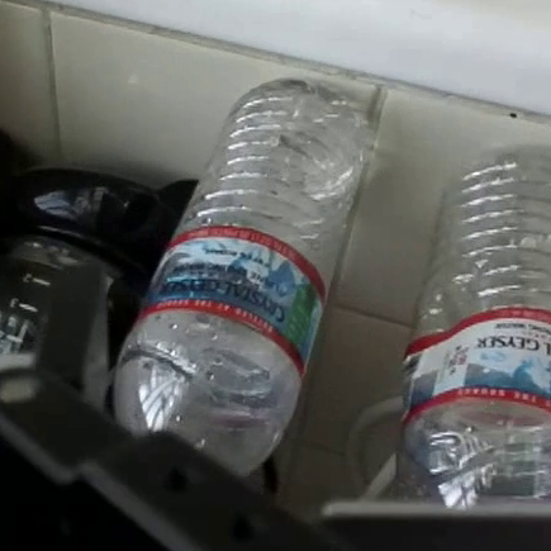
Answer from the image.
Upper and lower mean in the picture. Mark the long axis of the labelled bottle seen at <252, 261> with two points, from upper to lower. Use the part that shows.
<324, 77> and <179, 448>

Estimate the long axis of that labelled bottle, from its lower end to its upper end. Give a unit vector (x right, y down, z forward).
[0.27, -0.74, 0.62]

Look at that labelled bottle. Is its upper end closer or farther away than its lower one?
farther away

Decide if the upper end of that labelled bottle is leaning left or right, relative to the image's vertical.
right

